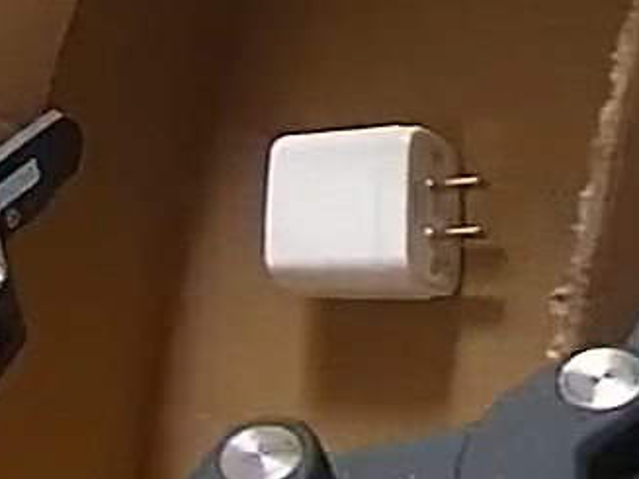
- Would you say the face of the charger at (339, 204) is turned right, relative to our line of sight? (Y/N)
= N
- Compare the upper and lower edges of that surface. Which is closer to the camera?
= the lower edge
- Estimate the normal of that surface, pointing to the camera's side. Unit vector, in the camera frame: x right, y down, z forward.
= (-0.63, -0.18, -0.75)
